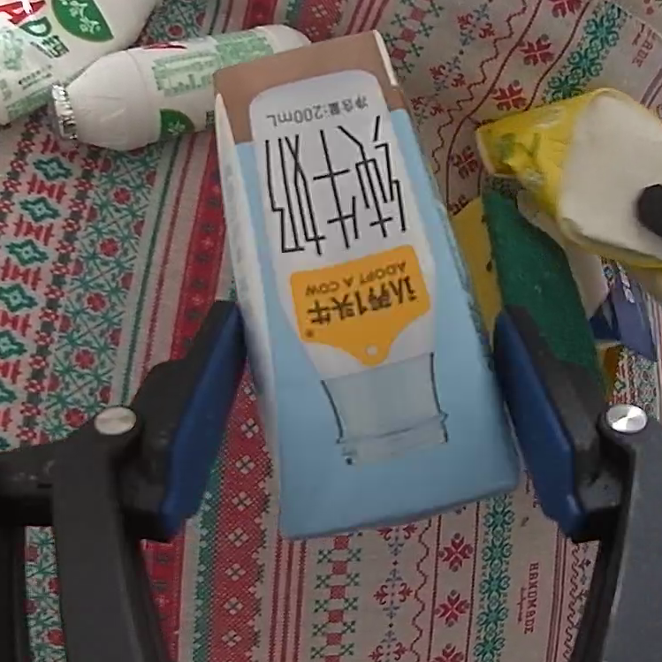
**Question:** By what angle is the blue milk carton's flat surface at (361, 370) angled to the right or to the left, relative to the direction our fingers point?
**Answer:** to the left by 4 deg

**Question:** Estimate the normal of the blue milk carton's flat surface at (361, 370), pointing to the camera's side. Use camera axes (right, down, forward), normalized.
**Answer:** x=-0.11, y=-0.13, z=-0.99

